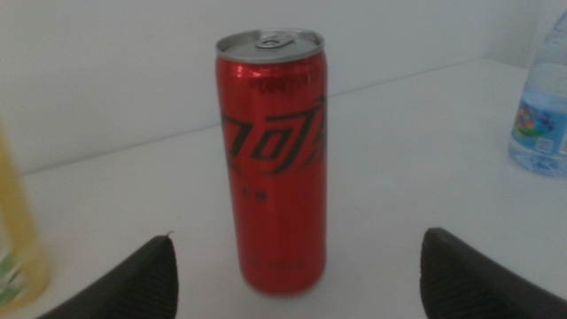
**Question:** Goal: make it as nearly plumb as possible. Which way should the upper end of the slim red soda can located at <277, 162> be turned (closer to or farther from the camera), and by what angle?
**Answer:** turn it farther from the camera by 3 deg

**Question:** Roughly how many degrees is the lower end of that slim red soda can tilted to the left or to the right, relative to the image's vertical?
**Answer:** right by 3 deg

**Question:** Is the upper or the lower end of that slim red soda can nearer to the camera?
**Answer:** upper

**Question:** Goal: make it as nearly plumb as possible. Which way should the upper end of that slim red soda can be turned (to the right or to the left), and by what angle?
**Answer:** 0 deg

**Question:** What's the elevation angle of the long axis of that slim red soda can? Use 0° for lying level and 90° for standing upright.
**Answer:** 87 deg

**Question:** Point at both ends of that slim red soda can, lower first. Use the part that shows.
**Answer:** <283, 294> and <270, 29>

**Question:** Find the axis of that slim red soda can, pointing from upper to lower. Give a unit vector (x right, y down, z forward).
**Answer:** [0.03, 0.84, 0.54]

